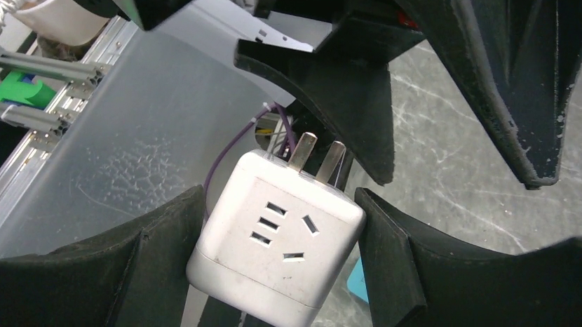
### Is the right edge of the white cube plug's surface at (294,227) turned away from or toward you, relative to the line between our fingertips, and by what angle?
1° away

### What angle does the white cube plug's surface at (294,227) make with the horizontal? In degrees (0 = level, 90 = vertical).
23°

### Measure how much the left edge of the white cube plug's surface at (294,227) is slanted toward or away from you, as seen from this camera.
1° toward

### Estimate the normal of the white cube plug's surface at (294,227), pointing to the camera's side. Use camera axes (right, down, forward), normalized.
x=0.01, y=-0.06, z=-1.00

